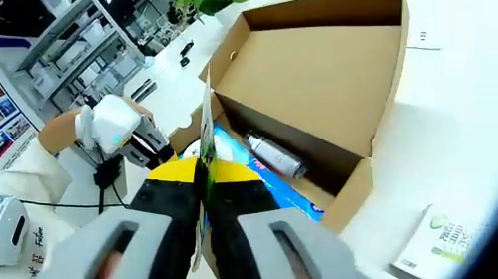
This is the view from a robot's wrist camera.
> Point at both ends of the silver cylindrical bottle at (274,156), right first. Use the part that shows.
(302,176) and (246,136)
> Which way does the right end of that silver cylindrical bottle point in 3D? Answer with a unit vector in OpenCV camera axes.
[0.55, 0.41, -0.73]
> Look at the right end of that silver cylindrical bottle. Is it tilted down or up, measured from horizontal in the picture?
down
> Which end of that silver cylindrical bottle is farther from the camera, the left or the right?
the left end
